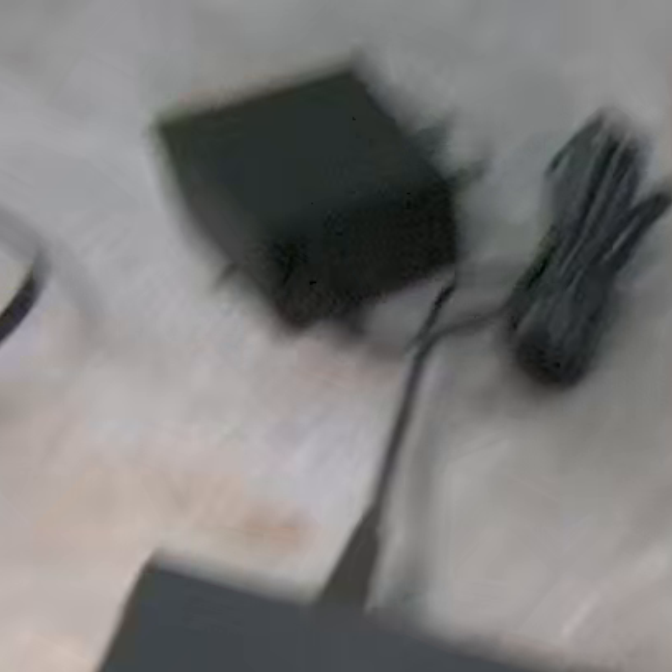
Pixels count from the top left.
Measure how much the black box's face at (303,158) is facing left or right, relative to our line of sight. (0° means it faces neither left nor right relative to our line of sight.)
7 deg left.
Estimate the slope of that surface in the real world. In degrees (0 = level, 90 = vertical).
1 deg.
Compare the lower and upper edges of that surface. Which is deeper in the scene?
Upper.
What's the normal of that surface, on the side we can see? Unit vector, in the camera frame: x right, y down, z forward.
[-0.09, -0.68, -0.73]
